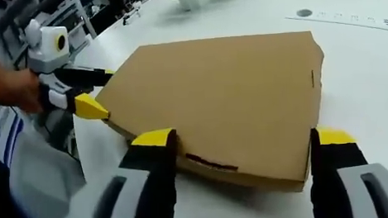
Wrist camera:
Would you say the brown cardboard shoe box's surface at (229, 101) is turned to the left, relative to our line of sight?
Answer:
yes
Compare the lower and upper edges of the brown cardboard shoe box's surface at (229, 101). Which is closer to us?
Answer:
lower
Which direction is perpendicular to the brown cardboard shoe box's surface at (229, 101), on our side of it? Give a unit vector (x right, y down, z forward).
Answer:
(-0.45, -0.57, -0.69)
